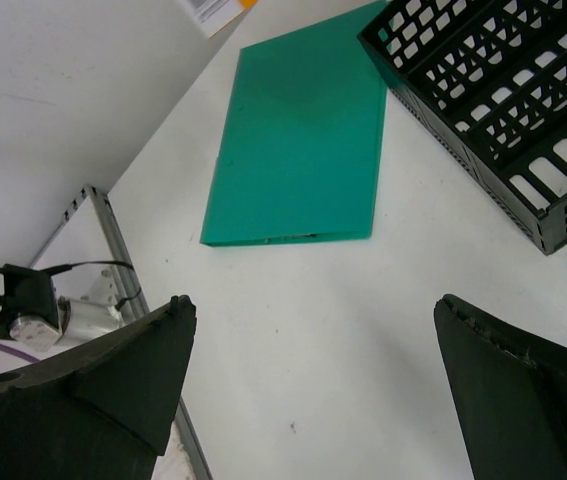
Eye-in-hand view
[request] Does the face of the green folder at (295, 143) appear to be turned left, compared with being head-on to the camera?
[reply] yes
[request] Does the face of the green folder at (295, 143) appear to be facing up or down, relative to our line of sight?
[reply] up
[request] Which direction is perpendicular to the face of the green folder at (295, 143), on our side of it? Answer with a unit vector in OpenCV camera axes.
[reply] x=-0.56, y=-0.30, z=-0.77
